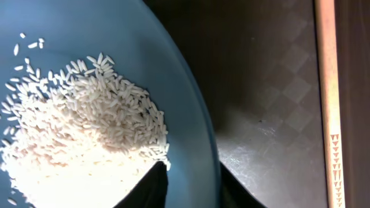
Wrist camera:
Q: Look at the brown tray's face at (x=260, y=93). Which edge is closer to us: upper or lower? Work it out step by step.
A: Normal (right, down, forward): (-0.08, 0.19, -0.98)
Result: upper
